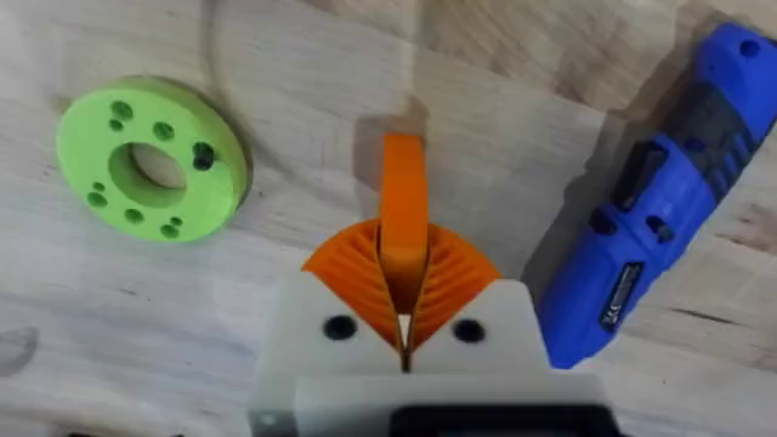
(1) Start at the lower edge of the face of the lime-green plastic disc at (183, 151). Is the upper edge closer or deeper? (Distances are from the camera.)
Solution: closer
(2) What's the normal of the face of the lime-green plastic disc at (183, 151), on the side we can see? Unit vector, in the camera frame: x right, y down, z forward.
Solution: x=-0.02, y=0.56, z=-0.83
